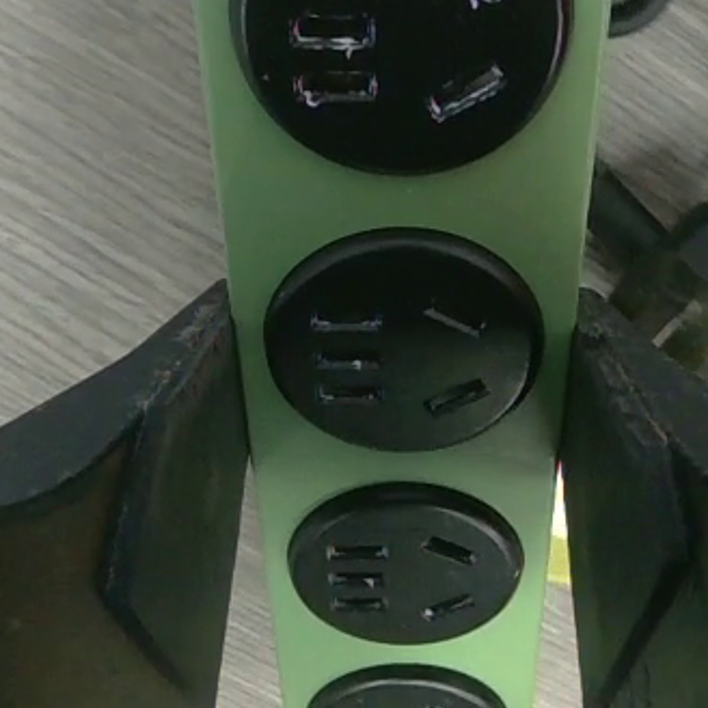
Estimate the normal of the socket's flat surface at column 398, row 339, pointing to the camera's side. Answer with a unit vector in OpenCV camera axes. (-0.04, 0.53, -0.85)
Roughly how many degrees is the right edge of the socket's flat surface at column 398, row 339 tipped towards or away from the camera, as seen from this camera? 0 deg
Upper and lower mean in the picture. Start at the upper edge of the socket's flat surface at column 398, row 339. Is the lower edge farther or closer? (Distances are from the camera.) Farther
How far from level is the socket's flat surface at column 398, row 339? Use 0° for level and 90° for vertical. 10 deg
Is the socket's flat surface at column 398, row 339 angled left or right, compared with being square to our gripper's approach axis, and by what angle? Right by 1 deg
